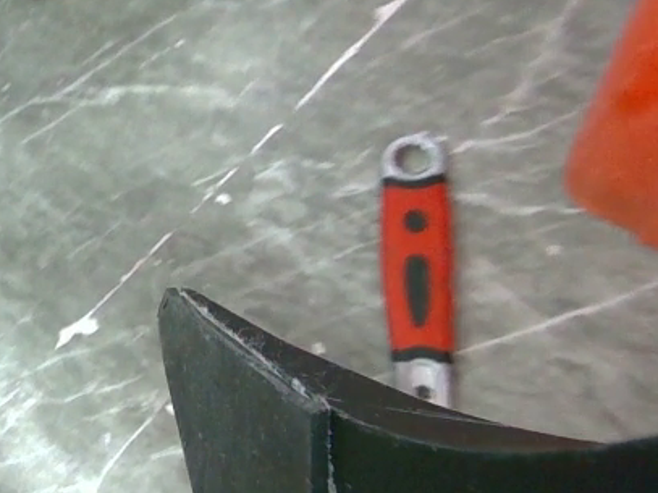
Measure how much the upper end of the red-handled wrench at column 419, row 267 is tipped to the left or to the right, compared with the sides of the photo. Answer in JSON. {"direction": "left", "degrees": 3}
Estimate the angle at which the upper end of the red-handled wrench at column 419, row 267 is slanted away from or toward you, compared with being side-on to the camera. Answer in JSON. {"direction": "away", "degrees": 16}
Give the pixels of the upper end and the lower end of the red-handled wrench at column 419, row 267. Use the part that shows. column 411, row 134 and column 427, row 404
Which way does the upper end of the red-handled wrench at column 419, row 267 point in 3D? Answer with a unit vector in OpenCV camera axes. [-0.01, -0.96, 0.29]
